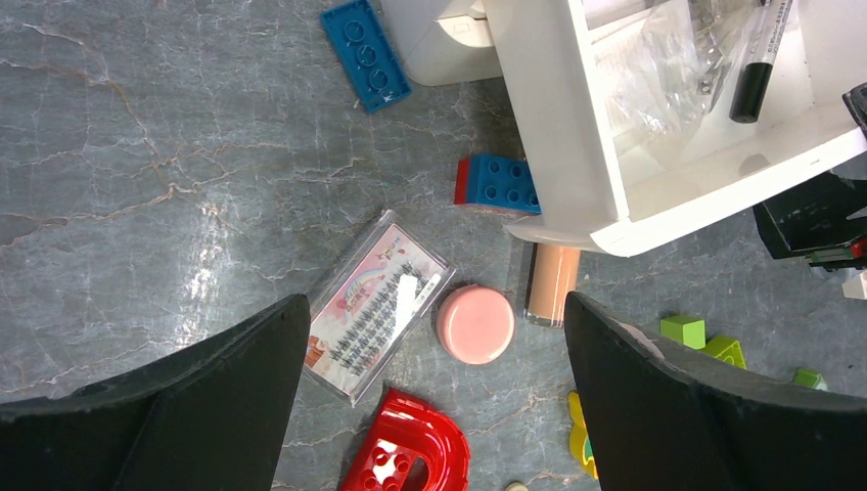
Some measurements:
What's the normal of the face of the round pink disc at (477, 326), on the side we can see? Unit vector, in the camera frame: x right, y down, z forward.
x=0.32, y=0.05, z=-0.95
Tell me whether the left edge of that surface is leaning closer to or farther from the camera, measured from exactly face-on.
closer
